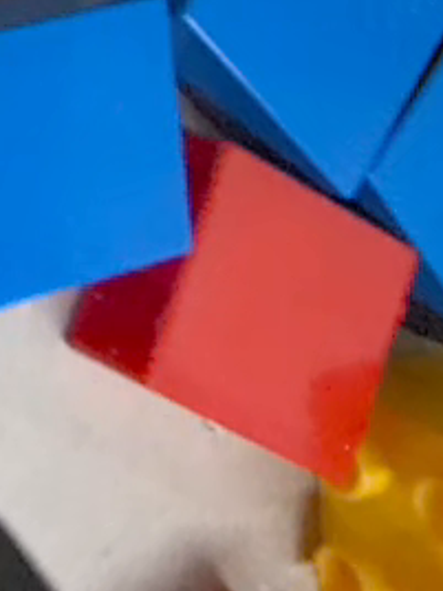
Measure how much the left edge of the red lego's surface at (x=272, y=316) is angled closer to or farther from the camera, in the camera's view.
46 degrees closer to the camera
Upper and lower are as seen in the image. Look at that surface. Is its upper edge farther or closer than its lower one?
closer
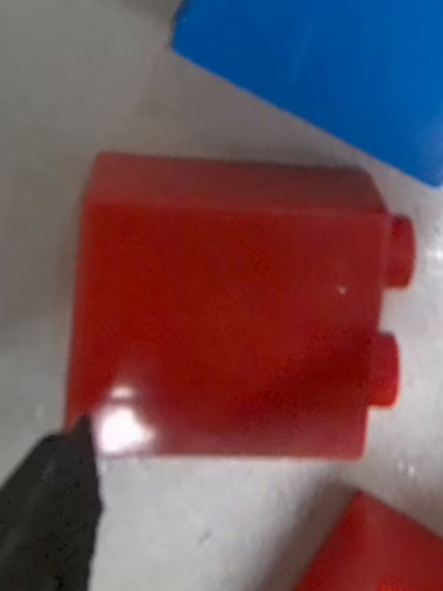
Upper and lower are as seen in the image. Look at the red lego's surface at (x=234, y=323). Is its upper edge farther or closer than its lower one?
closer
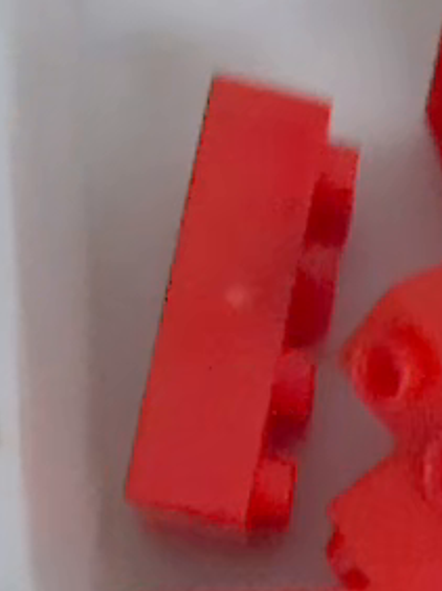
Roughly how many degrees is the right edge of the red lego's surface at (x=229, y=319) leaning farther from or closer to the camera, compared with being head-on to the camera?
6 degrees closer to the camera
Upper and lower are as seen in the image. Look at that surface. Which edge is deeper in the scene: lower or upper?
the upper edge
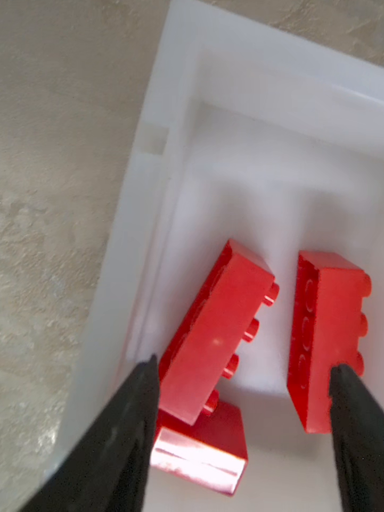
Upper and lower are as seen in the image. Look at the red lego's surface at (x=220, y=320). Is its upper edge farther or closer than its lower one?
closer
